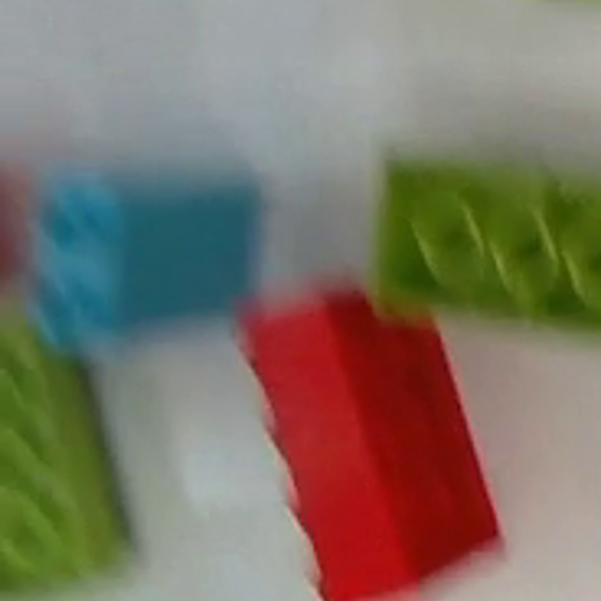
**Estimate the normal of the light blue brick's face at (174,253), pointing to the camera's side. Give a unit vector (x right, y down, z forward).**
(0.78, 0.13, -0.61)

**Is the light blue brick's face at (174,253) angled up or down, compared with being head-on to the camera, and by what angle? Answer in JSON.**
{"direction": "down", "degrees": 10}

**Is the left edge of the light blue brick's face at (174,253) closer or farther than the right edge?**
Closer.

